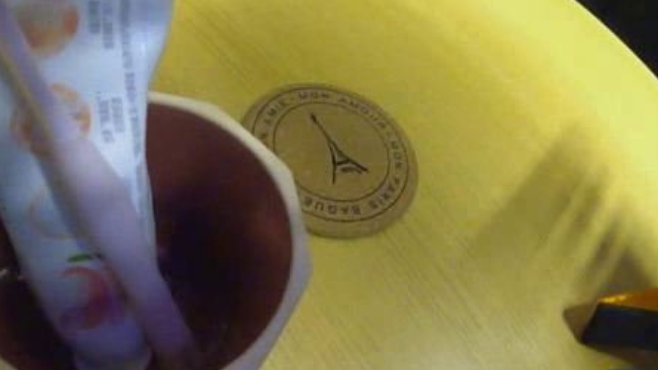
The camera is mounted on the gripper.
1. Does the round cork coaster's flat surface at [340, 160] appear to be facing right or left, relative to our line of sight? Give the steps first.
Normal (right, down, forward): [0.33, -0.46, -0.82]
Result: Right
